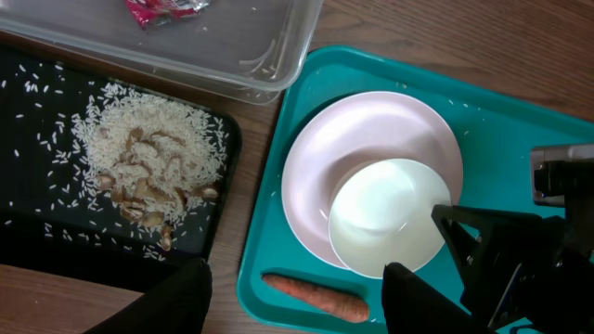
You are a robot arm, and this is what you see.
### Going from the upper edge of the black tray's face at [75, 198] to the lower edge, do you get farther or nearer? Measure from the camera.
farther

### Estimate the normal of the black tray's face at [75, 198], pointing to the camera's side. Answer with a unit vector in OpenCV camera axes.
(0.08, 0.23, -0.97)

